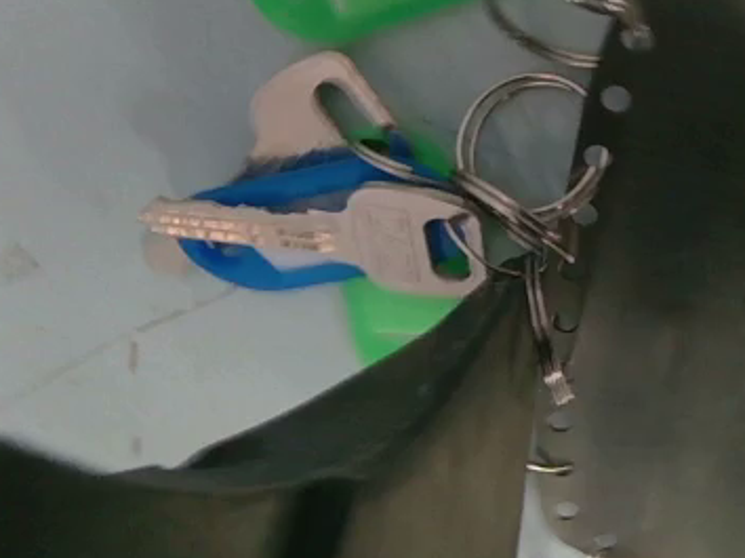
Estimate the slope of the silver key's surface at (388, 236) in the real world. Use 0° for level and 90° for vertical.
7°
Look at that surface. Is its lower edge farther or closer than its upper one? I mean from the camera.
farther
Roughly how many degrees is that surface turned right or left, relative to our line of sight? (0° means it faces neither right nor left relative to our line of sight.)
left by 19°
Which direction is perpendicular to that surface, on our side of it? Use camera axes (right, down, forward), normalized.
[-0.29, 0.57, -0.77]
